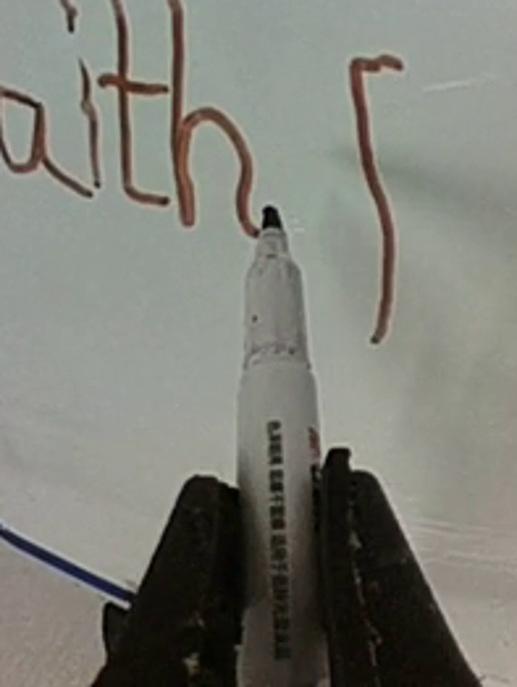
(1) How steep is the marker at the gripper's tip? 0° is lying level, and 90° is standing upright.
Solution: 26 deg.
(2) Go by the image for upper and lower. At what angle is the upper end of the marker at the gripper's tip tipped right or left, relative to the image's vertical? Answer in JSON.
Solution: {"direction": "none", "degrees": 0}
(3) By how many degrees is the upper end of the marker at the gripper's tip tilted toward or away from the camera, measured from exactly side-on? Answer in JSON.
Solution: {"direction": "away", "degrees": 46}
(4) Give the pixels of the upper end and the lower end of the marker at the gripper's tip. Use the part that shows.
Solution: [278, 208] and [279, 686]
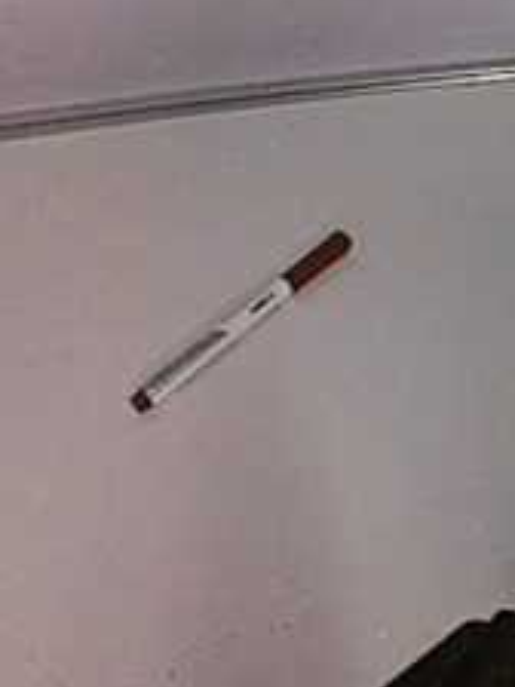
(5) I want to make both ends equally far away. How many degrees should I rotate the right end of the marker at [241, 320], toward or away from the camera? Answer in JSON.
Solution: {"turn": "toward", "degrees": 14}
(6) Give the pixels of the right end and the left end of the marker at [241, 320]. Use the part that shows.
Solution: [349, 237] and [134, 406]
